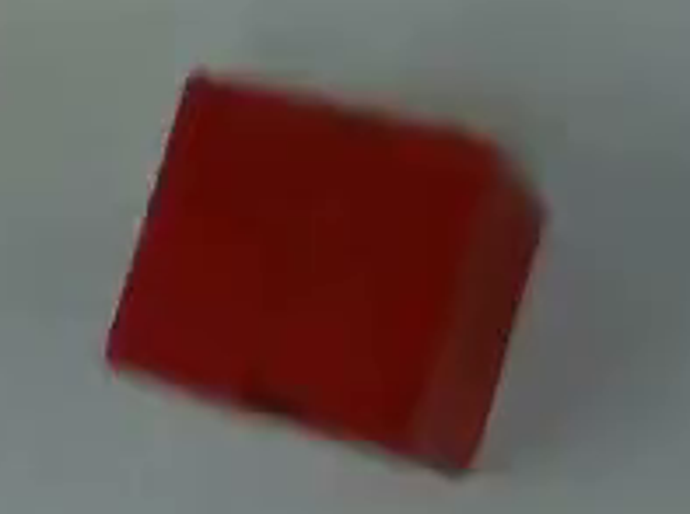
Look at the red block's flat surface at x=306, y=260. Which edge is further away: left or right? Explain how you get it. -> Normal (right, down, forward): x=-0.23, y=-0.24, z=-0.94
Result: left
